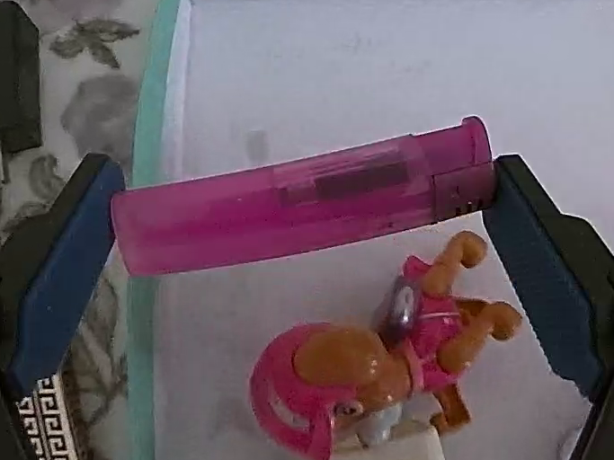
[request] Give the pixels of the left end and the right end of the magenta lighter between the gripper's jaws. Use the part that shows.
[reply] 115,244 and 494,157
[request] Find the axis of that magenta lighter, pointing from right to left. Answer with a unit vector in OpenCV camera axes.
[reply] [-0.97, 0.23, 0.06]
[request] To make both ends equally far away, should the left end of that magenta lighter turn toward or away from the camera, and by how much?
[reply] turn it 3 deg toward the camera
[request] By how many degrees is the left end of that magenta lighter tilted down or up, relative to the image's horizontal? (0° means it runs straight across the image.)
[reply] 13 deg down
